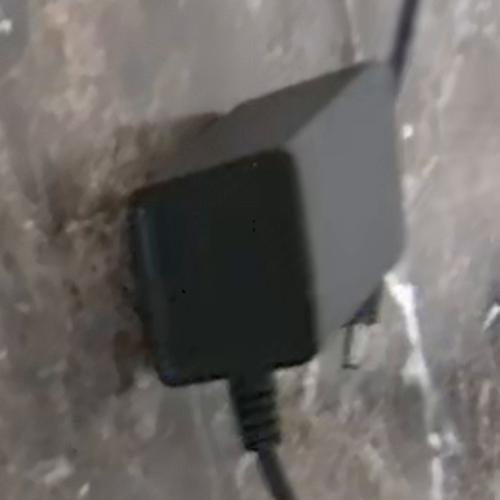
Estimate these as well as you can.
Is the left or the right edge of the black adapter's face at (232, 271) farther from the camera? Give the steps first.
Normal (right, down, forward): [-0.27, 0.28, -0.92]
Result: the left edge

